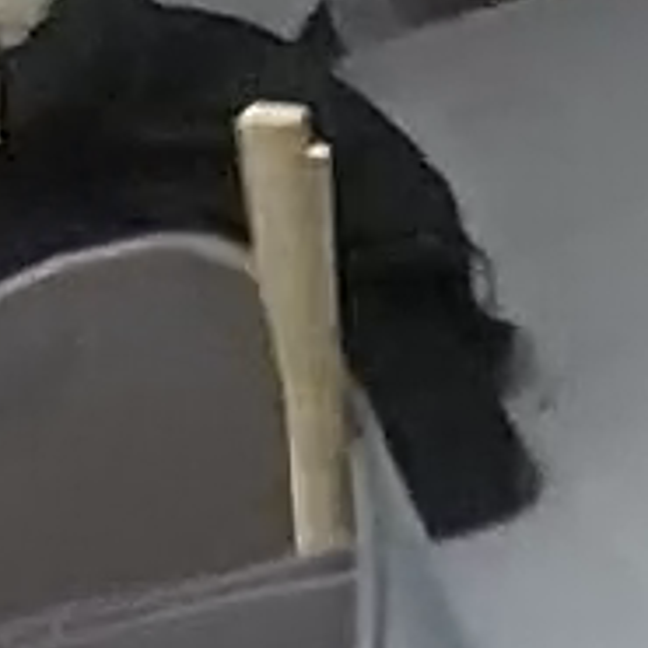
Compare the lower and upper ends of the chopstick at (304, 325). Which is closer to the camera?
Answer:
upper
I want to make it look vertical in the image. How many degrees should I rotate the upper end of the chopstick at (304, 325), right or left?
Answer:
turn it 7° right
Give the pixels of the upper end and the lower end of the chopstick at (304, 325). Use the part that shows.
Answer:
(275, 100) and (333, 550)
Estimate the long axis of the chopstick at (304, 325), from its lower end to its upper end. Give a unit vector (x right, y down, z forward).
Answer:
(-0.11, -0.89, -0.45)
